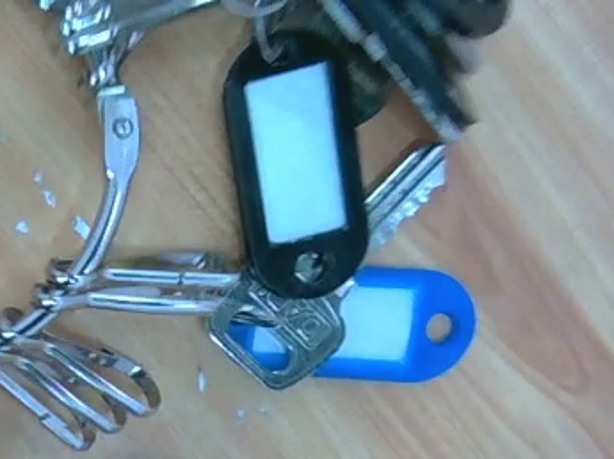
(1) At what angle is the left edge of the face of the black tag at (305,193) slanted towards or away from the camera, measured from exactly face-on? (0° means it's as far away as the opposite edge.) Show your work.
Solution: Normal (right, down, forward): [0.41, 0.01, -0.91]
Result: towards by 24°
